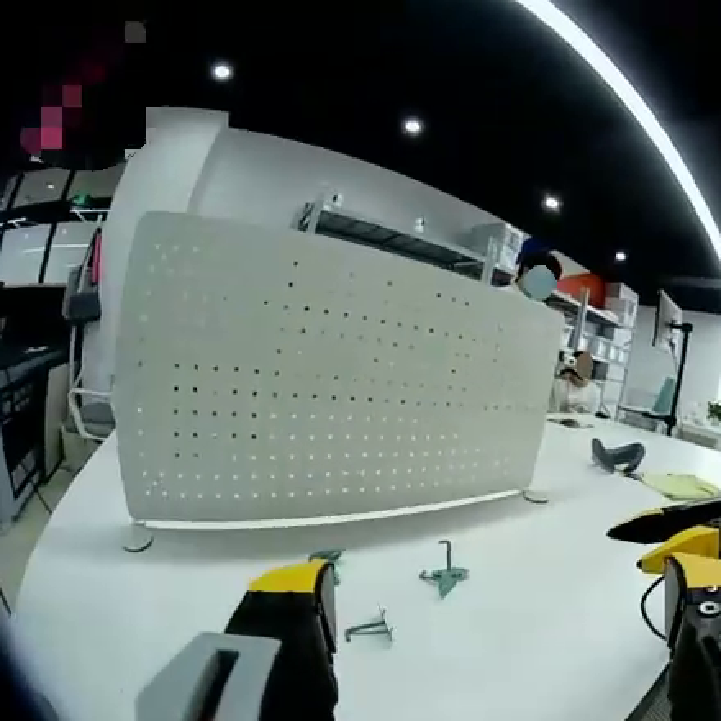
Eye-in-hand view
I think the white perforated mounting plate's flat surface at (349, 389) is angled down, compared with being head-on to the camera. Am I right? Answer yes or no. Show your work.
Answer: Normal (right, down, forward): (0.34, 0.12, -0.93)
Result: Yes.
